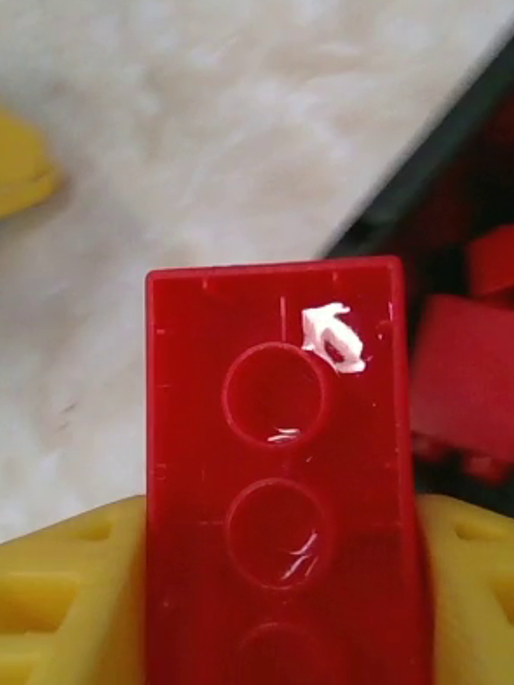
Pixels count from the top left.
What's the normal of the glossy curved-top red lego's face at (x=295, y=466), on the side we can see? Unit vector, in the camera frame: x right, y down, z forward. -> [-0.20, -0.05, -0.98]
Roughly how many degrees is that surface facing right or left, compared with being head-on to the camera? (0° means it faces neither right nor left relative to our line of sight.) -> left by 8°
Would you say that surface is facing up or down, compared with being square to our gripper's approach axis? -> up
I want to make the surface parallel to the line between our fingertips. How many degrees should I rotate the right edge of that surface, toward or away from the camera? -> turn it away from the camera by 10°
